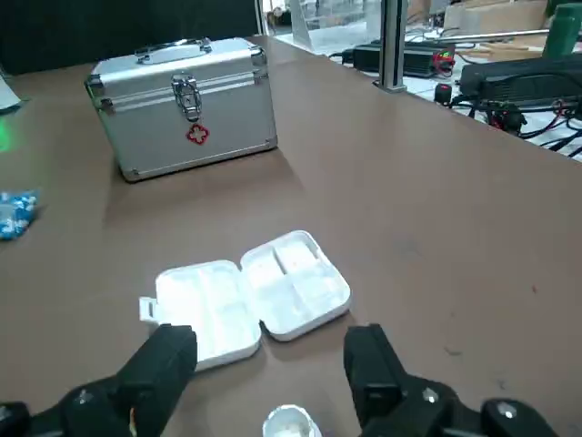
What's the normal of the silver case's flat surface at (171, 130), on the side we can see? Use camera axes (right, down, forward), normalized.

x=0.31, y=0.52, z=-0.80

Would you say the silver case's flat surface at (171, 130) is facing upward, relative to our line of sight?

no

